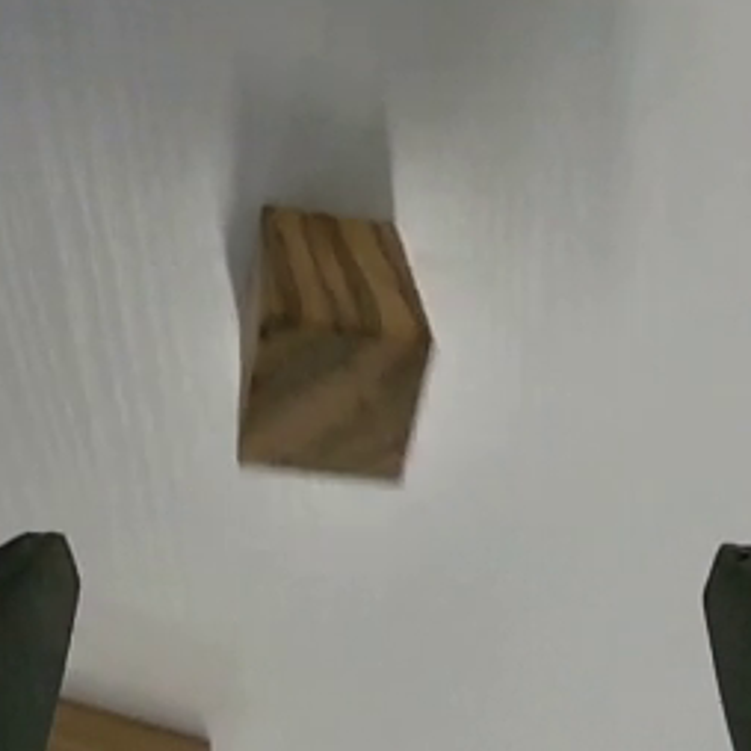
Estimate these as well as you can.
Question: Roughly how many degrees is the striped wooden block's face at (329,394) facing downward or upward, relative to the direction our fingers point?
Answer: up by 22 degrees

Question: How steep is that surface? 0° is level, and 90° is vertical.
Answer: 1 degree

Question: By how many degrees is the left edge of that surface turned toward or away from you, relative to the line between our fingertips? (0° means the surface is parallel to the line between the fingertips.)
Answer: toward by 7 degrees

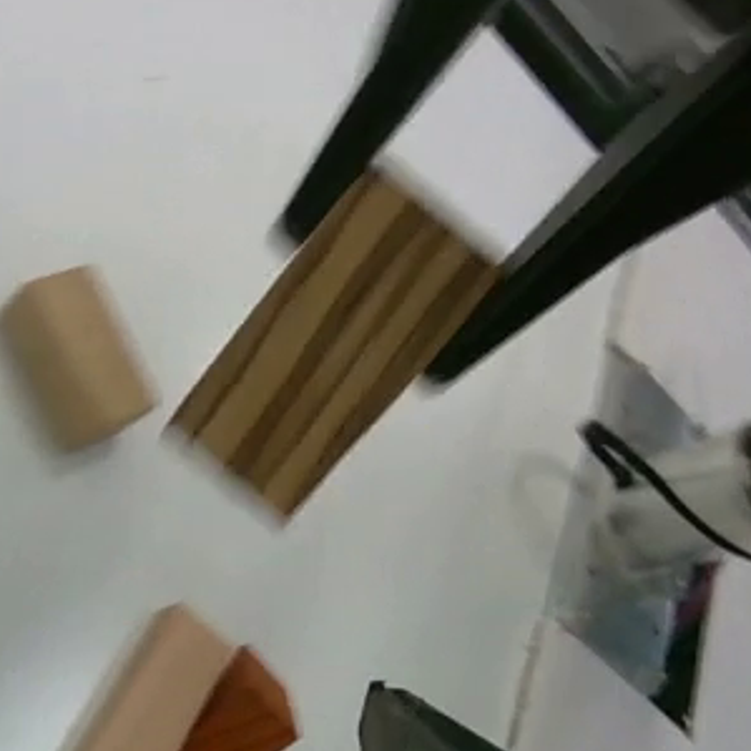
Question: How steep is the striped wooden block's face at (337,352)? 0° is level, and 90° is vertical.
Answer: 54 degrees

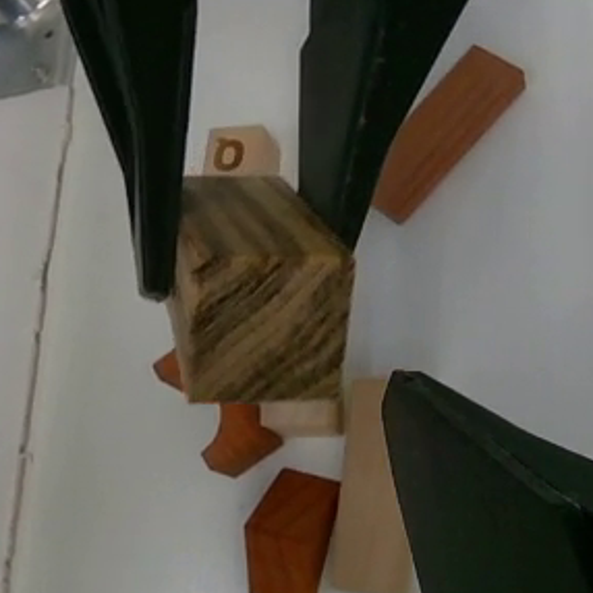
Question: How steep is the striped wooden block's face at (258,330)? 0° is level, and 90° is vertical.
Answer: 51 degrees

